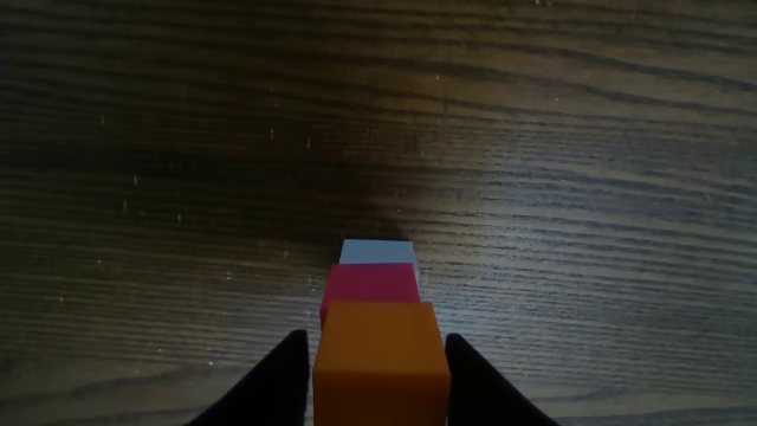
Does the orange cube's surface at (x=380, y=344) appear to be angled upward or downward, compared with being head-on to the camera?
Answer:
Up
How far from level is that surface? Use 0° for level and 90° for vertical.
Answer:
82 degrees
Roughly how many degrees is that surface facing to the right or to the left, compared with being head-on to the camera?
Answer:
5 degrees right
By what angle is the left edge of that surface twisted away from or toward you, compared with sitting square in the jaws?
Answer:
1 degree toward
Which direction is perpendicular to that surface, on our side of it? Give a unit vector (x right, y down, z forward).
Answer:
[0.06, -0.91, -0.40]
